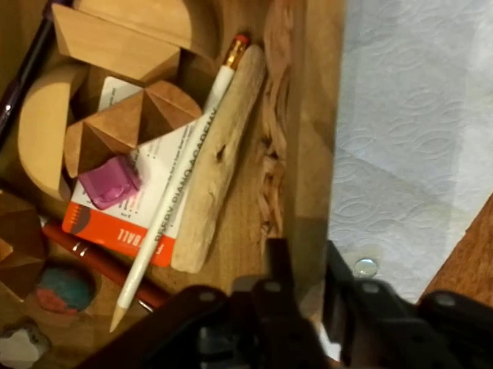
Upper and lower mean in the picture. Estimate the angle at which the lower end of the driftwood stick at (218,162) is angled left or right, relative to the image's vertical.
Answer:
left by 19°
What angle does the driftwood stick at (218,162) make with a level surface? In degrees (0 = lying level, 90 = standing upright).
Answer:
1°
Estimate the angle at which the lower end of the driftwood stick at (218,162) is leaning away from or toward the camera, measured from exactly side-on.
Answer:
away by 8°
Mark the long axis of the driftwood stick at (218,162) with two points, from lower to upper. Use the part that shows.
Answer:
(181,271) and (257,46)
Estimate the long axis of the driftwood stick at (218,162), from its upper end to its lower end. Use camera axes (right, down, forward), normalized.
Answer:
[-0.33, 0.93, 0.16]
